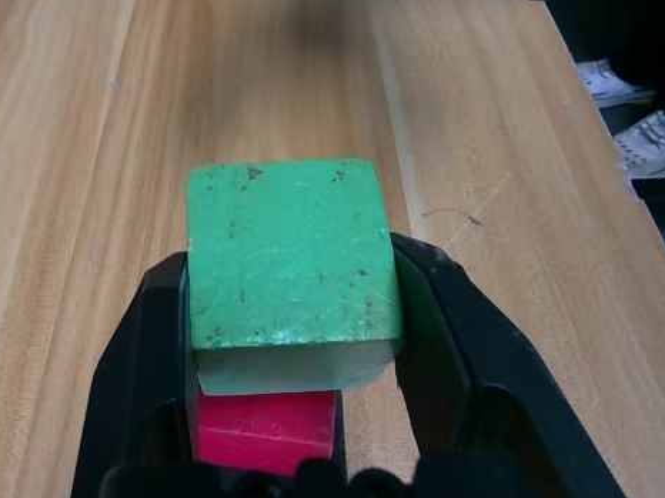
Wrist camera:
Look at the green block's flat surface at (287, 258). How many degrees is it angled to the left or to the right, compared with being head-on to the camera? to the right by 4 degrees
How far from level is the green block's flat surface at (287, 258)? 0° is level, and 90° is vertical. 7 degrees
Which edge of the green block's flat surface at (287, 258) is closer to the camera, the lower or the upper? the lower edge
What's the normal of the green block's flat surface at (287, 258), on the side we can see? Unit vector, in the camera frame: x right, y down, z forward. x=0.13, y=-0.45, z=-0.88
